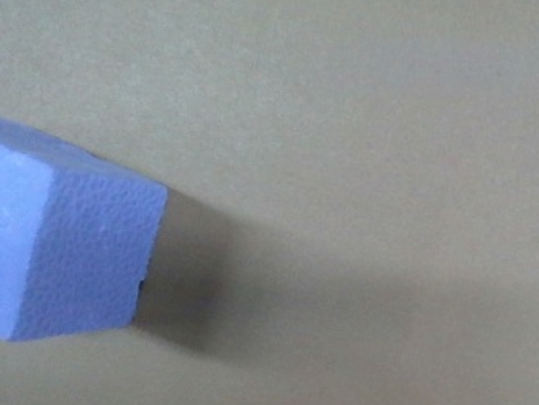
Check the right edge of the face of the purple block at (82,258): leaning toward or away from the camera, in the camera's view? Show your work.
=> Normal (right, down, forward): [0.85, 0.34, -0.40]
Result: Away.
